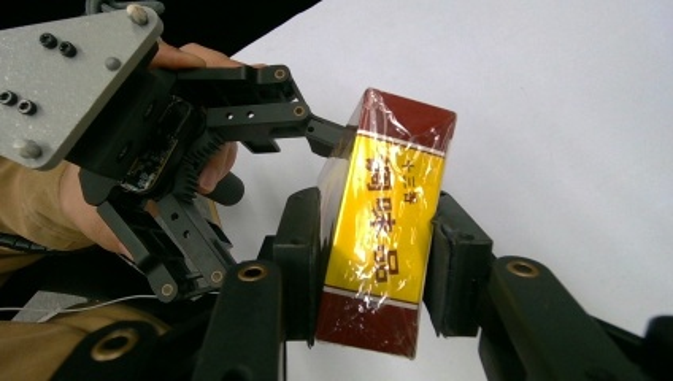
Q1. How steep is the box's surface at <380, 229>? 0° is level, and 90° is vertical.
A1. 28 degrees.

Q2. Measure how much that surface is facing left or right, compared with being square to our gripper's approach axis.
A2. 2 degrees right.

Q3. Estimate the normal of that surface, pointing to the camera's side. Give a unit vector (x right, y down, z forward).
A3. x=0.04, y=-0.13, z=-0.99

